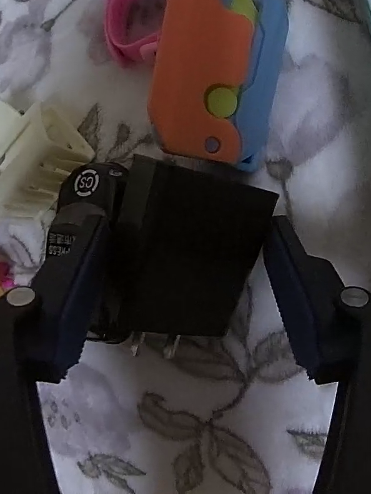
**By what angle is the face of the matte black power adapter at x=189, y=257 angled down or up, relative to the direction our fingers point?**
8 degrees up.

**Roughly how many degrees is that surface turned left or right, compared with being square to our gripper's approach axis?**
16 degrees right.

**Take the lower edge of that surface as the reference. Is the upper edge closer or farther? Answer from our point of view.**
Closer.

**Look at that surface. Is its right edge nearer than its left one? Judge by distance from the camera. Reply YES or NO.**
NO

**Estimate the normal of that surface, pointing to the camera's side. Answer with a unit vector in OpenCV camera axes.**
[0.29, 0.41, -0.87]

